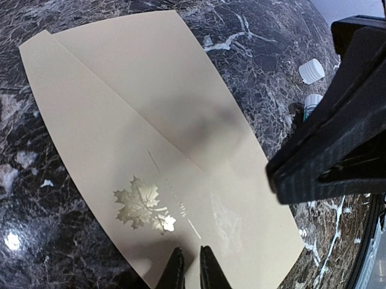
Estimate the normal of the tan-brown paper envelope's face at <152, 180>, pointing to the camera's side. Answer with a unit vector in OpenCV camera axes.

(0.46, -0.23, -0.86)

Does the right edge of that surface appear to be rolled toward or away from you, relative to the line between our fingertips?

away

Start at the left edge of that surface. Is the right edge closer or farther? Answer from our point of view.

farther

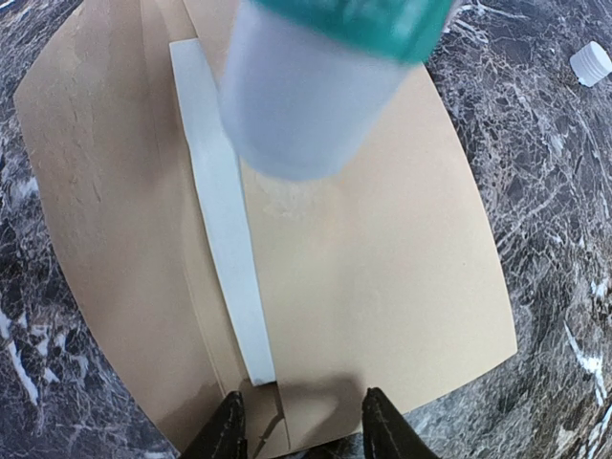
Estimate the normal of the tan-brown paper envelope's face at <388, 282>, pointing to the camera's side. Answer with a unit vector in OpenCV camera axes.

(0.13, -0.15, -0.98)

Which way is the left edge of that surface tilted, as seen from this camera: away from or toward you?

toward

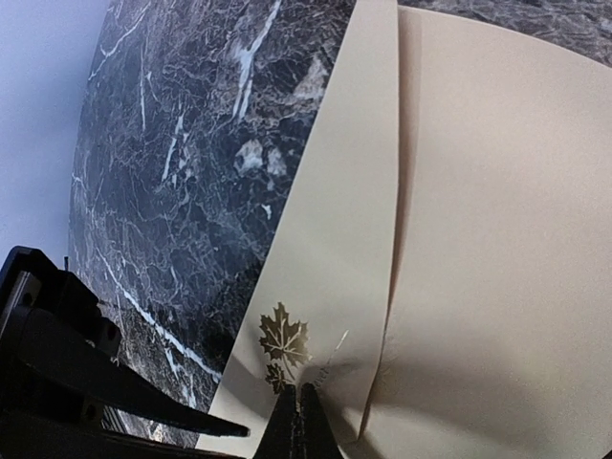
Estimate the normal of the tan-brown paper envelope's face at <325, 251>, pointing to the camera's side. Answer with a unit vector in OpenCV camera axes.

(-0.68, 0.00, -0.73)

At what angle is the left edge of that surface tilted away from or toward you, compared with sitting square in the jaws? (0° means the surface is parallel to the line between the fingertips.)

away by 44°

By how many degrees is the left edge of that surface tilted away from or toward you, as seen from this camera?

away by 40°

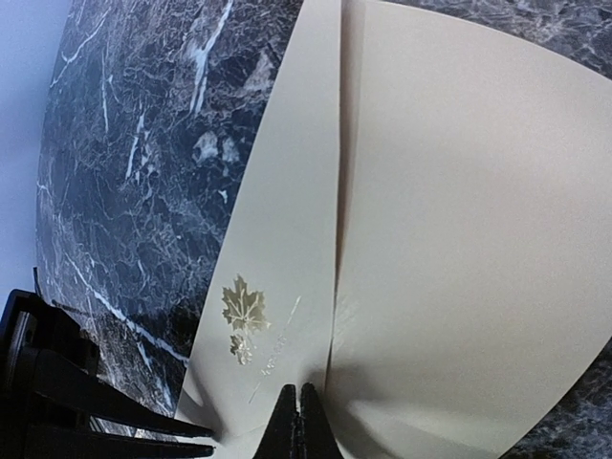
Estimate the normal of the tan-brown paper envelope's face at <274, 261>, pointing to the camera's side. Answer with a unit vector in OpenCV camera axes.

(-0.59, 0.04, -0.81)

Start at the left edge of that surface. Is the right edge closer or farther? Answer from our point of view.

closer

